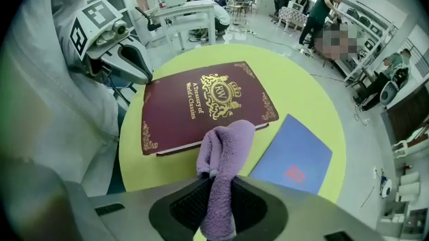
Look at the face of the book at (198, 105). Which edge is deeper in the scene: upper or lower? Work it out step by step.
Normal (right, down, forward): [-0.05, -0.43, -0.90]
Result: Upper
